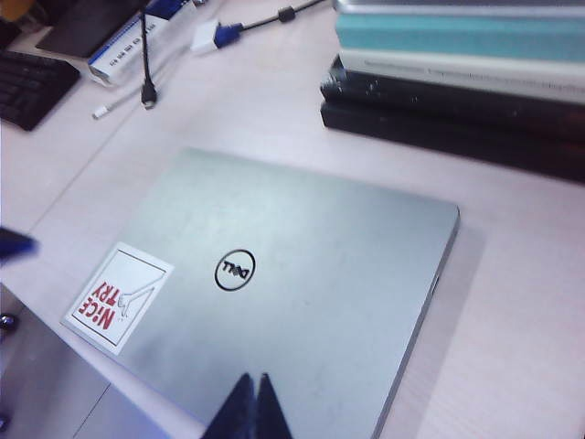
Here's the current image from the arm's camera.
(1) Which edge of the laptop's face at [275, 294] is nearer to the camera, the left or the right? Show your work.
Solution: Normal (right, down, forward): x=-0.35, y=-0.52, z=-0.78
Result: right
